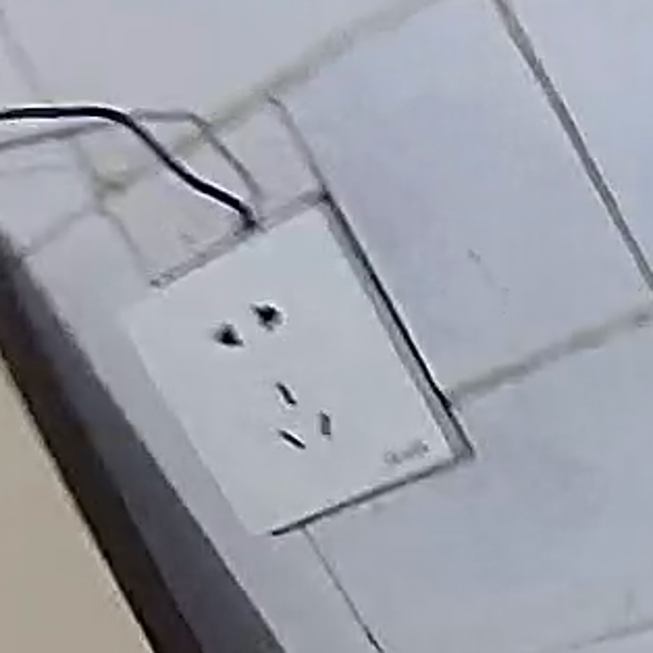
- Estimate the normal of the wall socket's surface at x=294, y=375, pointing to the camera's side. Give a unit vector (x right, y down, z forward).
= (-0.43, 0.35, -0.83)
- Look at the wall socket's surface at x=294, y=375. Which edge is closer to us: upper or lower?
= the upper edge
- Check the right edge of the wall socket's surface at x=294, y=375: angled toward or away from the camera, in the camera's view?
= toward the camera
